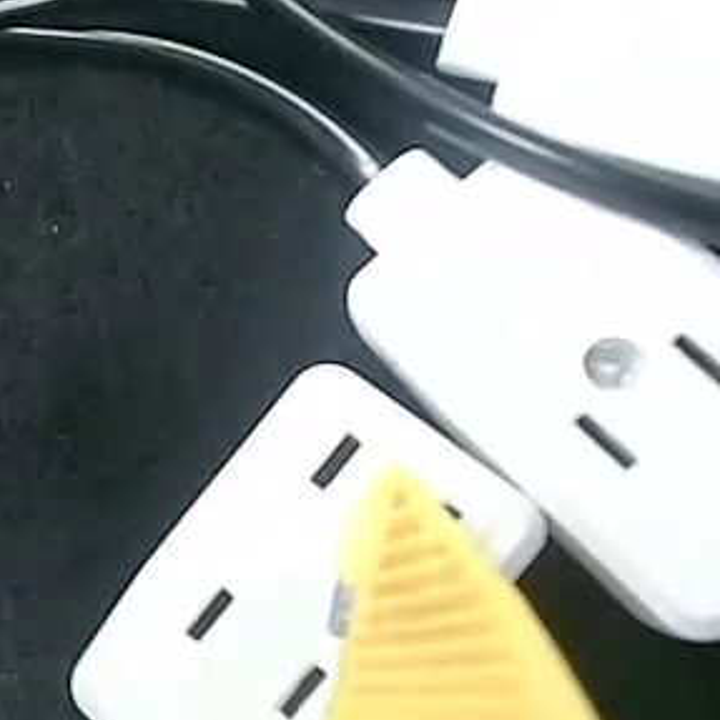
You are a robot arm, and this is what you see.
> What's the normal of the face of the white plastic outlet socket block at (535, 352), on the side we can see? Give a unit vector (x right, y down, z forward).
(0.03, -0.10, -0.99)
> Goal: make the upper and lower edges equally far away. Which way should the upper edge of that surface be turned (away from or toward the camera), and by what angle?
Turn it 6° toward the camera.
